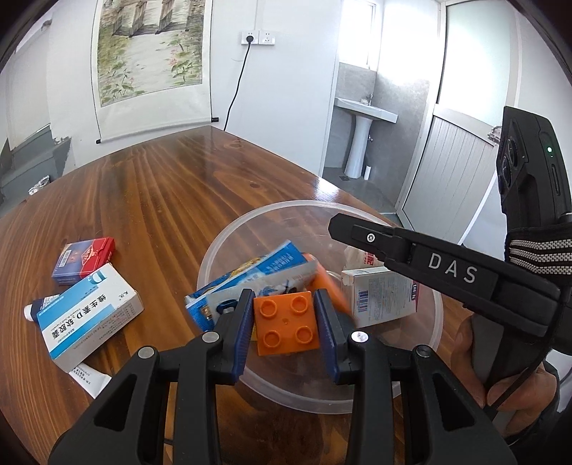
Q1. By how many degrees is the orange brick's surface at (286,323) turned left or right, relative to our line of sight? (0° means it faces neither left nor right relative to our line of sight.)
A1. Right by 3 degrees.

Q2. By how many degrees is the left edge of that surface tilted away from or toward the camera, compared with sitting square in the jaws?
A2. Toward by 1 degree.

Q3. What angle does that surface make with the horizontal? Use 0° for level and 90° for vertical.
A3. 20 degrees.

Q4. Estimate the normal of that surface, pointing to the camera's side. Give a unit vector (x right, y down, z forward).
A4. (0.04, -0.48, -0.87)

